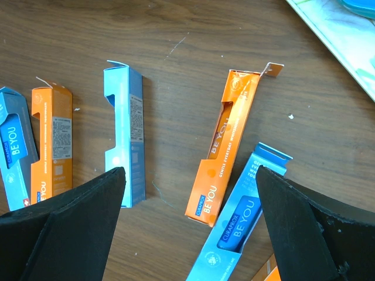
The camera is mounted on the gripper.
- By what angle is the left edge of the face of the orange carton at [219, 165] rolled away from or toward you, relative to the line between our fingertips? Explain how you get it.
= Normal (right, down, forward): [-0.30, -0.02, -0.95]
Line between the fingertips: [1.00, 0.00, -0.02]
Result: 16 degrees away
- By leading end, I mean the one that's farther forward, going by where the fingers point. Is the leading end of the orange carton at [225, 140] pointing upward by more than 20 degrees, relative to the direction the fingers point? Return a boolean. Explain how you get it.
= Ends: upper [251, 55]; lower [199, 222]
Axis, lower to upper (right, down, forward): [0.29, -0.96, -0.04]
Fingers: [0.01, -0.76, 0.65]
Result: true
